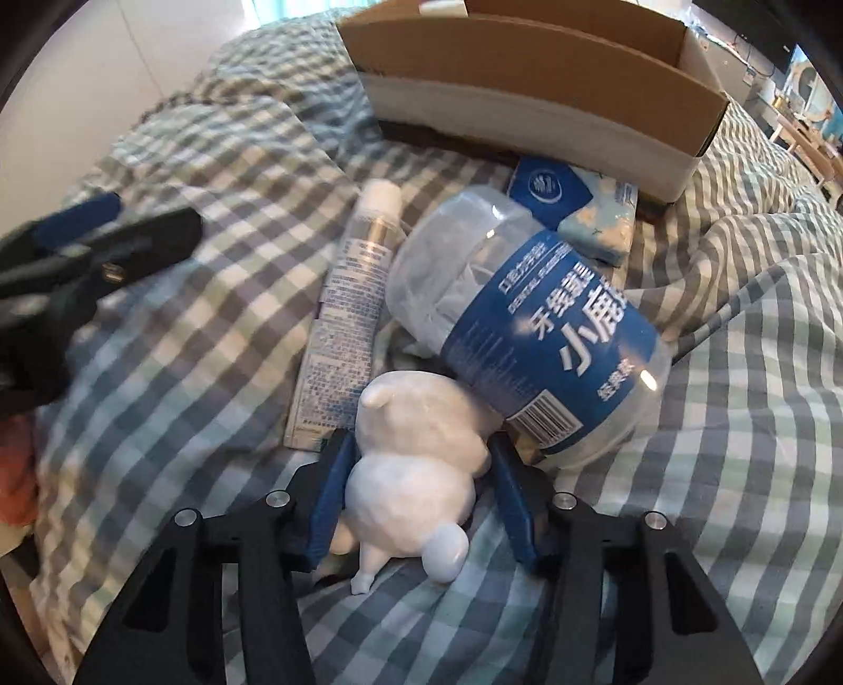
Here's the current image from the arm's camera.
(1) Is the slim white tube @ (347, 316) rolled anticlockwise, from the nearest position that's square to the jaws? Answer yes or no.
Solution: no
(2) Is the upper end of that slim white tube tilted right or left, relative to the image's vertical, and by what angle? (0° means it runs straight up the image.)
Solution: right by 15 deg
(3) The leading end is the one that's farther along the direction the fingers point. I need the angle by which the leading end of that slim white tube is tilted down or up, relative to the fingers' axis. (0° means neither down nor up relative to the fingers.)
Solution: up by 65 deg
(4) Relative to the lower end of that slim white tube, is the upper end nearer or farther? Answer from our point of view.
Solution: farther
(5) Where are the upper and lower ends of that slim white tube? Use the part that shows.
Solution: (390, 181) and (314, 454)
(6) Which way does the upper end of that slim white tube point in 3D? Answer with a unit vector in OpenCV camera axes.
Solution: x=0.21, y=-0.96, z=0.20
